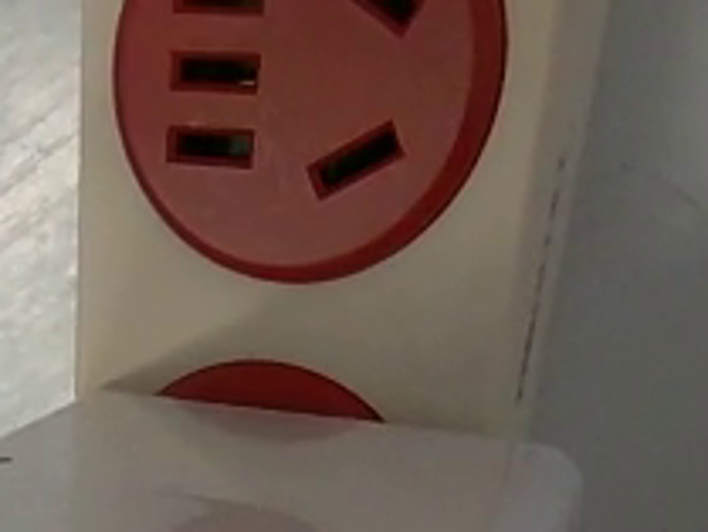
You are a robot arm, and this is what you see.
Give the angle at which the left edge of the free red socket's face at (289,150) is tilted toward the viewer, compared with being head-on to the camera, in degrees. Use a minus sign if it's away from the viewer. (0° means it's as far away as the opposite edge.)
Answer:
-13
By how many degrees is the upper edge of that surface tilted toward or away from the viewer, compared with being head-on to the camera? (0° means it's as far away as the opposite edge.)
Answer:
5° toward the viewer
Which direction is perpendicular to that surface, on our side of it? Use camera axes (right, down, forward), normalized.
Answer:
x=-0.17, y=0.16, z=-0.97
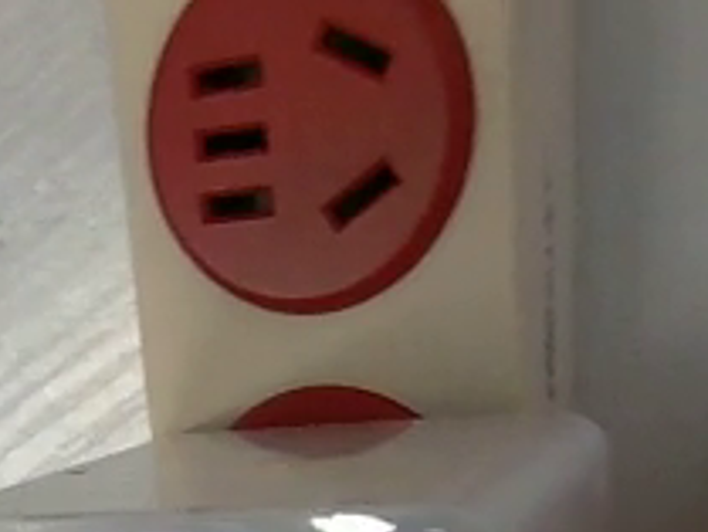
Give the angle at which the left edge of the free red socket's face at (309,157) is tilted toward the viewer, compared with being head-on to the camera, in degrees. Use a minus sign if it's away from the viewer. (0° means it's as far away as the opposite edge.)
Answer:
-12
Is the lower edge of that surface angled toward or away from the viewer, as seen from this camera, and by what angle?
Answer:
0°
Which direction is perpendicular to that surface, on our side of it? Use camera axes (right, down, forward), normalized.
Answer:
x=-0.18, y=0.07, z=-0.98
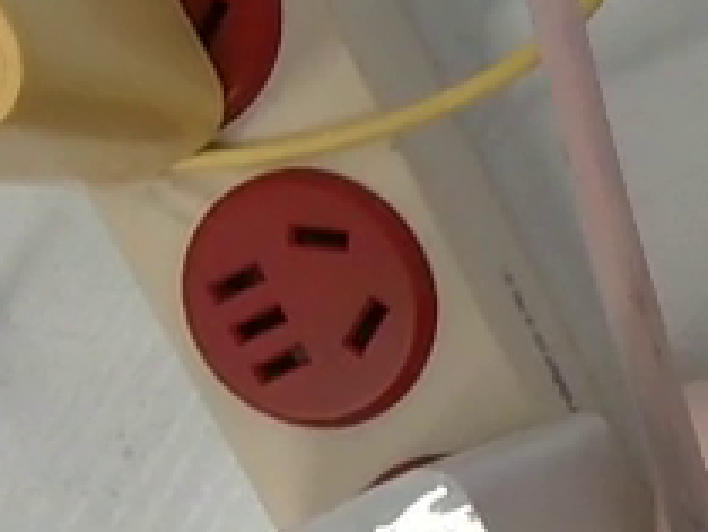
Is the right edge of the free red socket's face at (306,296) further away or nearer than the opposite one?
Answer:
nearer
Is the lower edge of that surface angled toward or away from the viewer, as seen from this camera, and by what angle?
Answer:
6° away from the viewer
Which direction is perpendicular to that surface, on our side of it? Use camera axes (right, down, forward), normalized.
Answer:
x=-0.39, y=0.07, z=-0.92
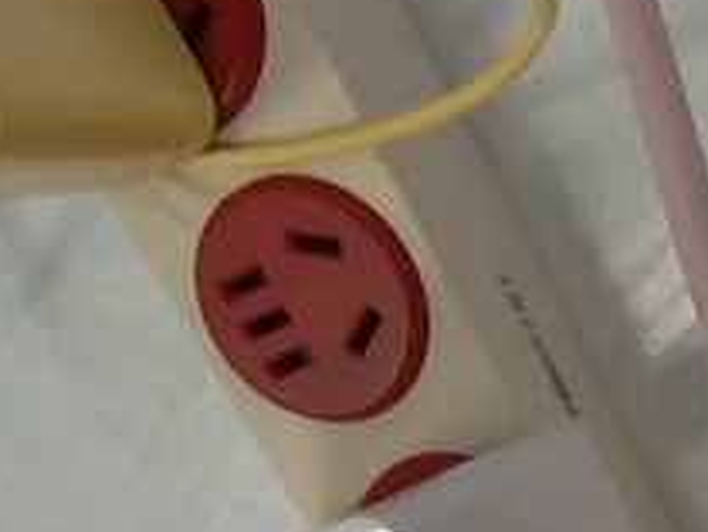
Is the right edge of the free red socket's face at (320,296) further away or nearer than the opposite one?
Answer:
nearer
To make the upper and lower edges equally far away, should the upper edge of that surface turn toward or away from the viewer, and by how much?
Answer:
turn it 13° away from the viewer
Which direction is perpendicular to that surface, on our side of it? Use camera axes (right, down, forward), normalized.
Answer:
x=-0.49, y=0.17, z=-0.85
